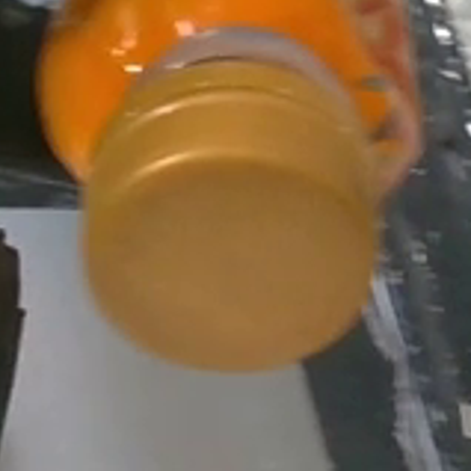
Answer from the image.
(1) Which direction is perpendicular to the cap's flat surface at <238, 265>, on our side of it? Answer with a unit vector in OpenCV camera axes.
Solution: [-0.07, 0.59, -0.81]
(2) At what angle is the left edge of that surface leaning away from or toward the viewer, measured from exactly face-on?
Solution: away from the viewer by 5 degrees
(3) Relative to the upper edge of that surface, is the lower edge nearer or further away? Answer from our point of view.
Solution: further away
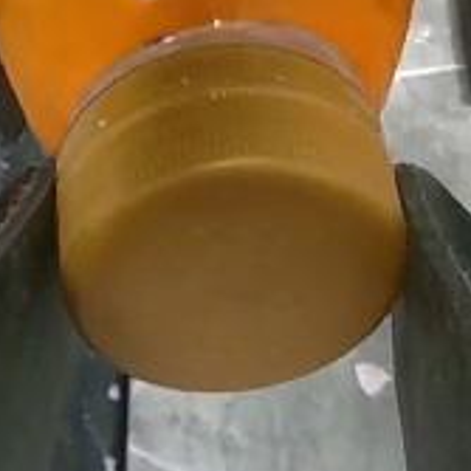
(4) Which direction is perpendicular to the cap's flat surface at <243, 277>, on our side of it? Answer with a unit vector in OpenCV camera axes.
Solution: [0.10, 0.70, -0.71]
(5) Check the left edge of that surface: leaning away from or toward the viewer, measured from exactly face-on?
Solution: toward the viewer
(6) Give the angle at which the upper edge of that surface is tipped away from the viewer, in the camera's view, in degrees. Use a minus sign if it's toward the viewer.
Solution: -47
